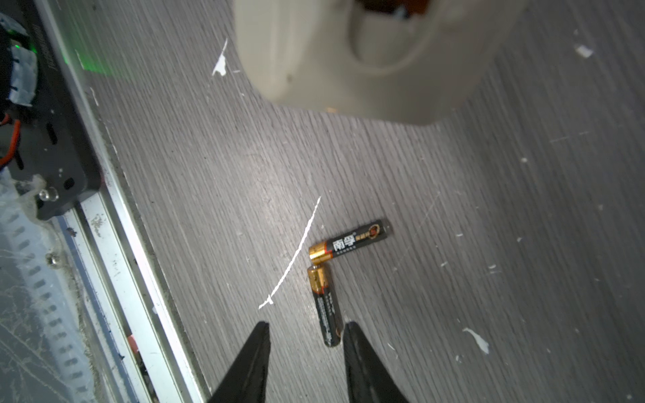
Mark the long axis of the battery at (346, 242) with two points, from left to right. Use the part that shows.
(309, 257) and (385, 227)

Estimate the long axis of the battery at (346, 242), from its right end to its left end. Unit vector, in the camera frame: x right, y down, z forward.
x=-0.89, y=0.39, z=0.22

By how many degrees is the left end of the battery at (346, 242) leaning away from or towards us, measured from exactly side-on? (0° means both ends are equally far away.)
away by 11°

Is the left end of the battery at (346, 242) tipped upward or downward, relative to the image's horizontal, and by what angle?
down by 22°

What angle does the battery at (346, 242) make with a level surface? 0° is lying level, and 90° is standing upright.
2°

